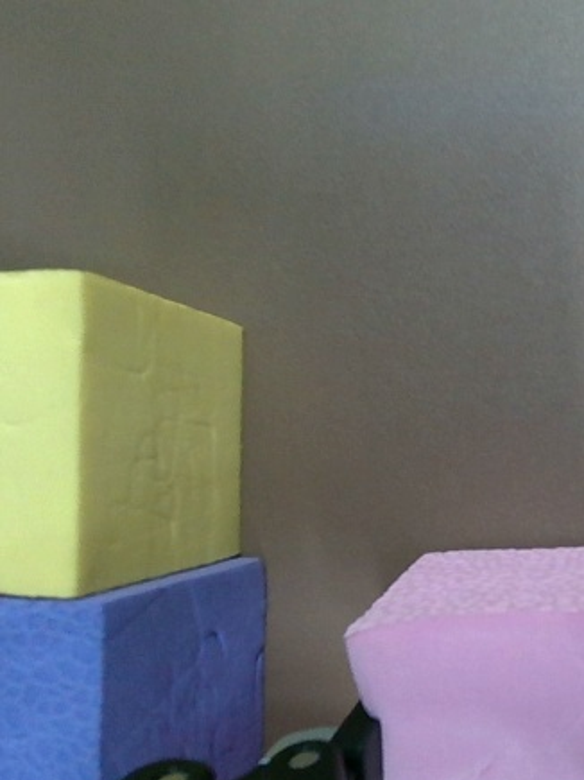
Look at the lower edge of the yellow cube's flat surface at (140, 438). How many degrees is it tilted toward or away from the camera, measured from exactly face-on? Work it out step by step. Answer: Normal (right, down, forward): (0.92, -0.03, -0.40)
Result: 2° toward the camera
